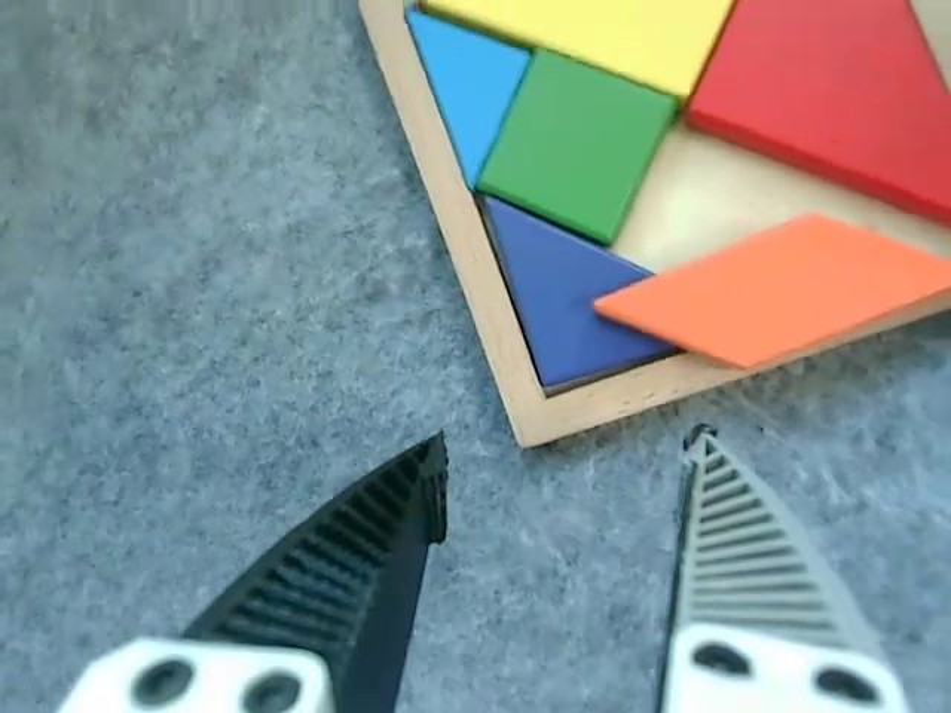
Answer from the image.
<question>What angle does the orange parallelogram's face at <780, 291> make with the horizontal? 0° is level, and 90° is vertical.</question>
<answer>3 degrees</answer>
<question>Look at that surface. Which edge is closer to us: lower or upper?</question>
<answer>the lower edge</answer>
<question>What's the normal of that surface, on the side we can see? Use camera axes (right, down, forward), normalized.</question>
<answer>(-0.21, -0.08, -0.98)</answer>
